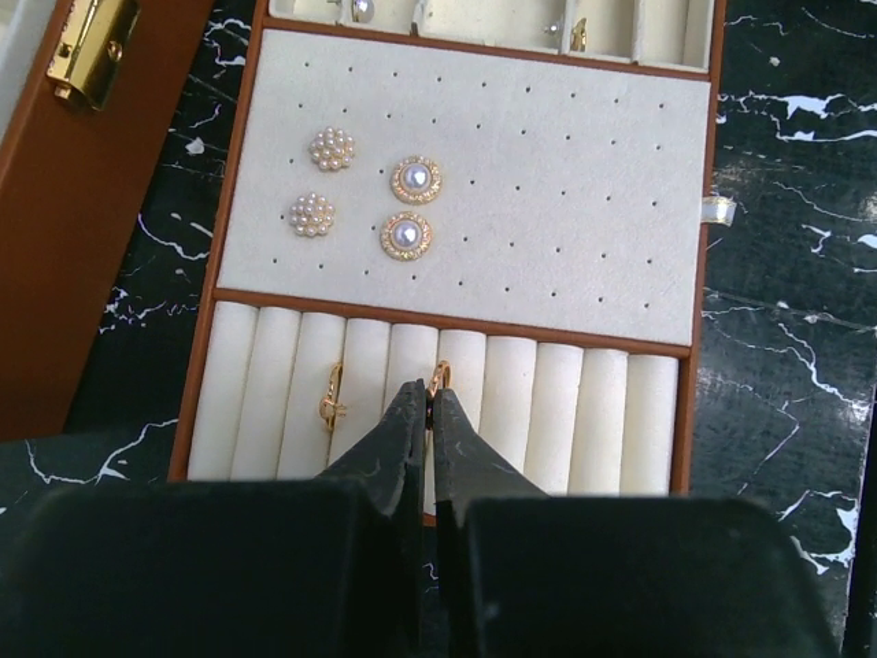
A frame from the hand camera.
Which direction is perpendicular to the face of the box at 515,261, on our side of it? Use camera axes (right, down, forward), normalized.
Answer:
[0.00, -0.10, -1.00]
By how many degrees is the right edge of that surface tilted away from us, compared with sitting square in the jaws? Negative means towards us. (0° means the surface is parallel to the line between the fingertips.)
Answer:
0
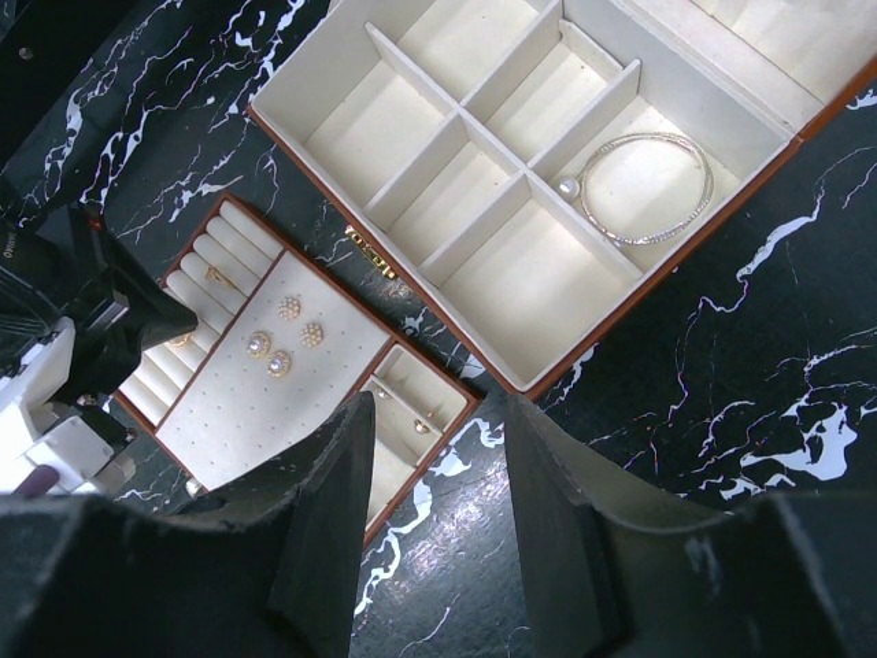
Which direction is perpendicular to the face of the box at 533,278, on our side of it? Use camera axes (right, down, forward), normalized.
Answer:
[-0.25, -0.09, -0.96]
